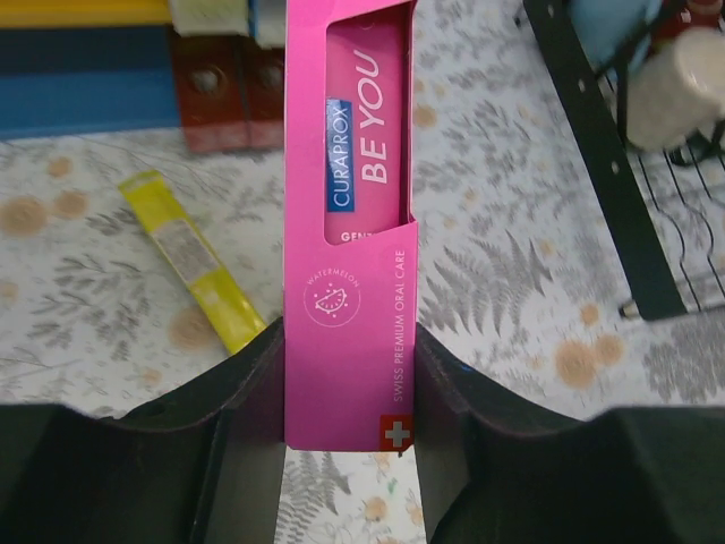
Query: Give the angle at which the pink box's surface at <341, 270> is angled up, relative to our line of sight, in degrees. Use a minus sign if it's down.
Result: 1
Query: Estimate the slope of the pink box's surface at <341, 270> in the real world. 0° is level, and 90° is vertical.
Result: 16°.
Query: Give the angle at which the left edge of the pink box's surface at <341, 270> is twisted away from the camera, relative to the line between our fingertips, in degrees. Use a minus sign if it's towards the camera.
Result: -2
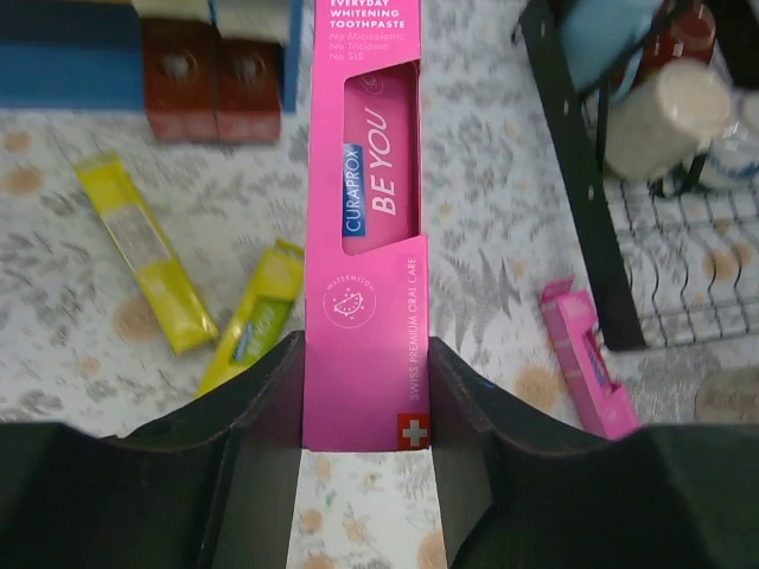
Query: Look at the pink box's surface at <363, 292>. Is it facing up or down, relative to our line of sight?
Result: Up.
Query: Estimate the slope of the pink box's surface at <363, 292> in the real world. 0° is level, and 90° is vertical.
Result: 10°.
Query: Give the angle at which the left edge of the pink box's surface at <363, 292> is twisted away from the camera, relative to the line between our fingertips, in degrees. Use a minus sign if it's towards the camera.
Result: -2
